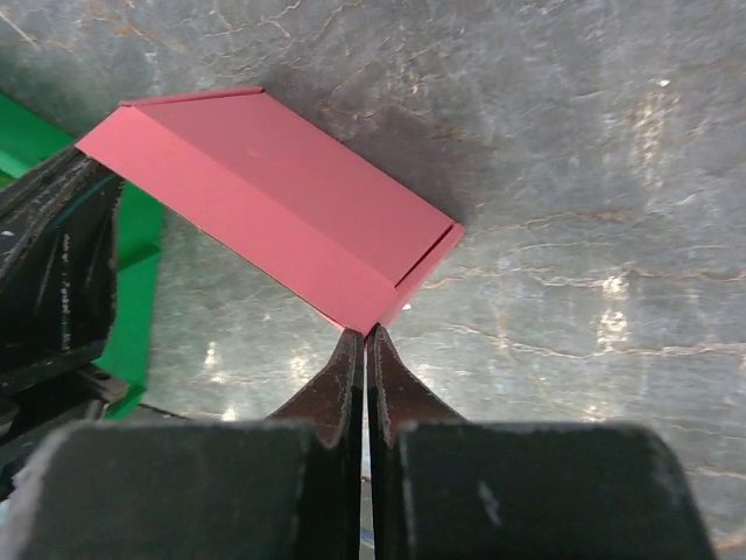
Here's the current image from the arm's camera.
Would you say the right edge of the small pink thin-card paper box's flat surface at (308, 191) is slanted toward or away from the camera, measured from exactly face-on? away
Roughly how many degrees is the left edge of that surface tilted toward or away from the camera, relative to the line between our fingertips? toward by 25°
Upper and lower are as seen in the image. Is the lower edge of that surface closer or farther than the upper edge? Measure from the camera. closer
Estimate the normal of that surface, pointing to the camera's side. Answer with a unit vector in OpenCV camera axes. [0.42, -0.70, -0.58]
